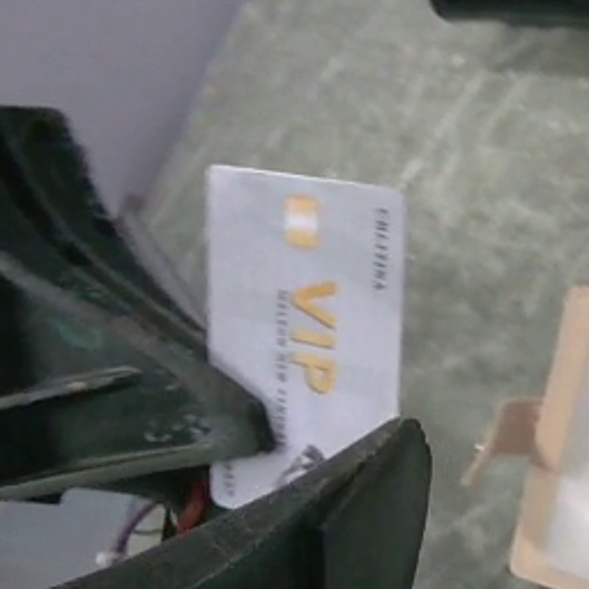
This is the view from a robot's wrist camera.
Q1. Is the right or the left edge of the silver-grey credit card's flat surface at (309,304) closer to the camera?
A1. right

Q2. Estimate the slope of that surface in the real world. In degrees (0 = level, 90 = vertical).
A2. 32 deg

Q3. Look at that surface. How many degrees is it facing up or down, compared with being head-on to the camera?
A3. down by 13 deg

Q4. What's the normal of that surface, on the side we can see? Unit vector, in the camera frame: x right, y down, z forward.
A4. [-0.66, 0.16, -0.74]

